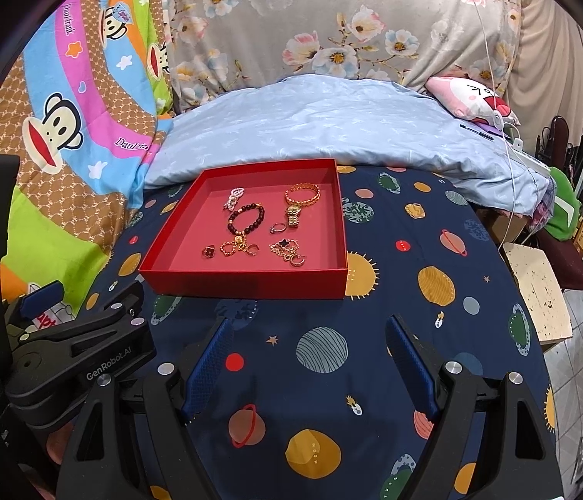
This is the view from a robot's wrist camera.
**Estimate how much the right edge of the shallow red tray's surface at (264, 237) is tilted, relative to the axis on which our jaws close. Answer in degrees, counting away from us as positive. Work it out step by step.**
Normal (right, down, forward): x=-0.11, y=-0.68, z=-0.73
Line between the fingertips: x=1.00, y=0.00, z=-0.07
Result: -3

